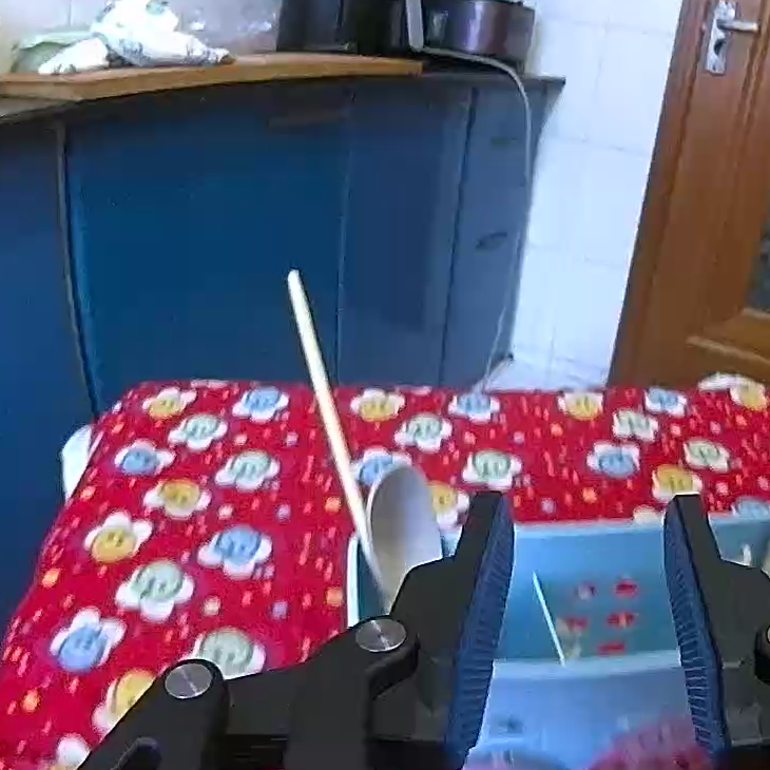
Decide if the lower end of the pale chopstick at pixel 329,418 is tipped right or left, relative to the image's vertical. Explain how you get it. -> Ends: lower 376,565; upper 293,269
Result: Right.
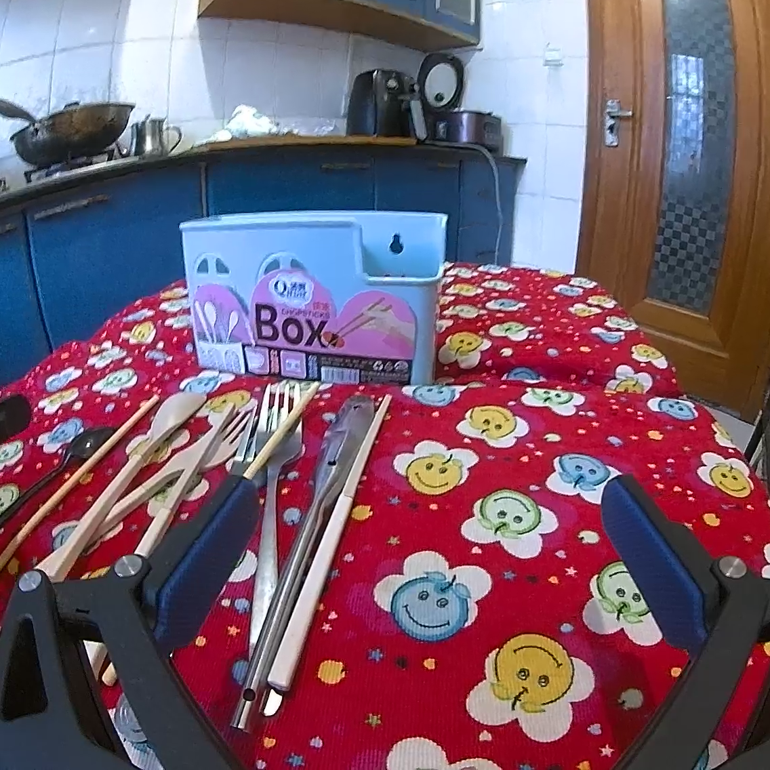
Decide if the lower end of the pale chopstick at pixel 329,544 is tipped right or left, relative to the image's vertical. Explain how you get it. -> Ends: lower 275,690; upper 387,394
Result: Left.
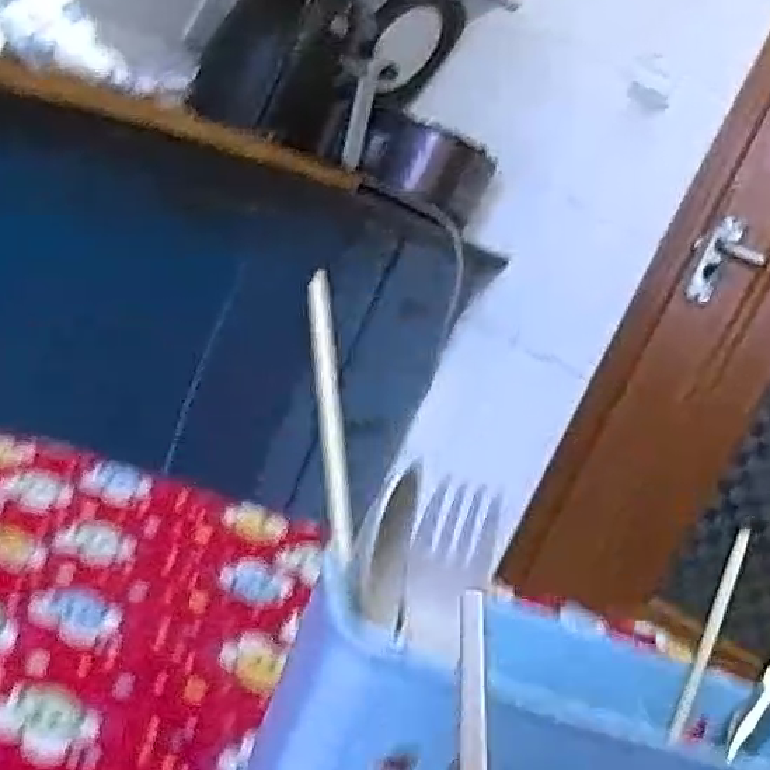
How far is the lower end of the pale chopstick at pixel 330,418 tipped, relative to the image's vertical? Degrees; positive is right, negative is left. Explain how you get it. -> Ends: lower 345,567; upper 317,270
Result: 5
